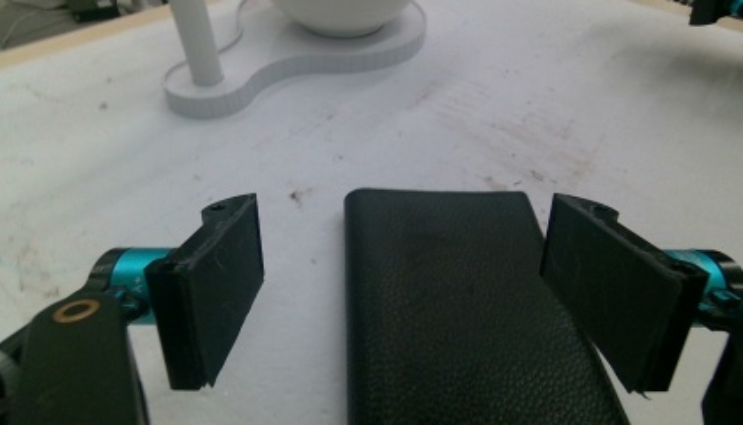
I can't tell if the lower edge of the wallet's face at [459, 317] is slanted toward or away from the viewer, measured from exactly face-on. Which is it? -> Toward the viewer
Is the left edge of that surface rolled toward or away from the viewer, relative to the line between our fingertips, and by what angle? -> Toward the viewer by 3°
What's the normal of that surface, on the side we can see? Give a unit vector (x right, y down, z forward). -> x=0.06, y=-0.65, z=-0.76
